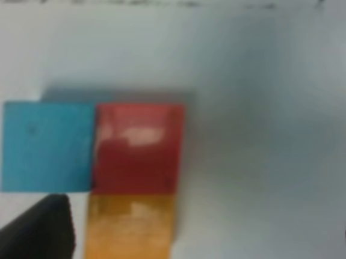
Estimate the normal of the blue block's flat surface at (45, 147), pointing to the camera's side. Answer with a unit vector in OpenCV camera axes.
x=0.06, y=0.05, z=-1.00
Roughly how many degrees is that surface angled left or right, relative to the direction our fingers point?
right by 5°
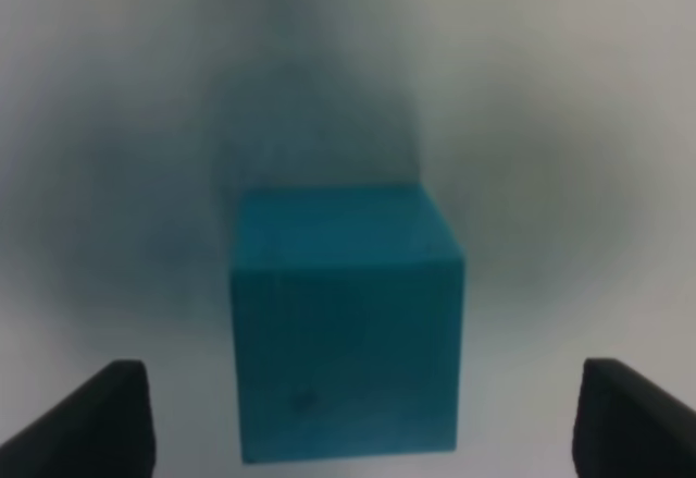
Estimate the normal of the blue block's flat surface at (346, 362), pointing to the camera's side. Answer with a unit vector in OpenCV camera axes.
x=0.10, y=0.34, z=-0.93
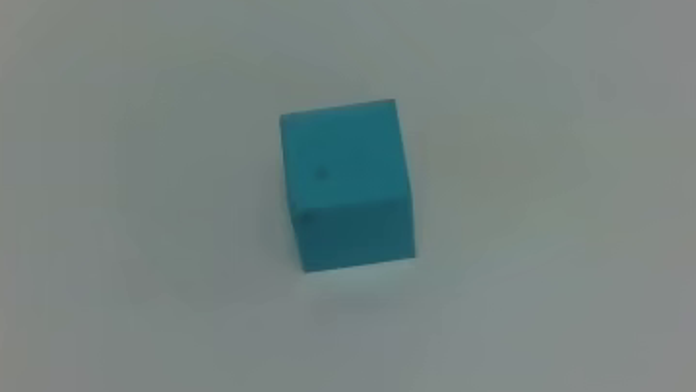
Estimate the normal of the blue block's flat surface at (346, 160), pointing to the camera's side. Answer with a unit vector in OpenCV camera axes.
x=-0.06, y=-0.52, z=-0.85
